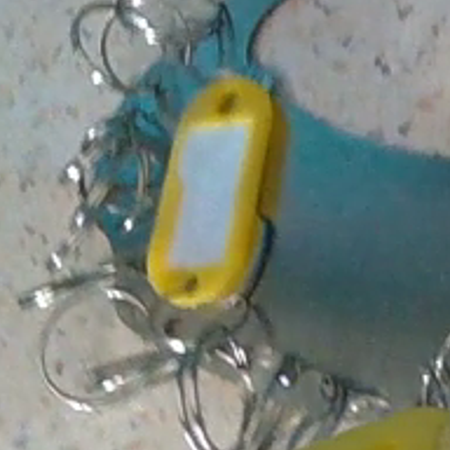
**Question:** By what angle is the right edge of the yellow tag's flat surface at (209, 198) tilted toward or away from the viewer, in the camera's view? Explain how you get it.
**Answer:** Normal (right, down, forward): x=-0.53, y=-0.34, z=-0.78
Result: toward by 35°

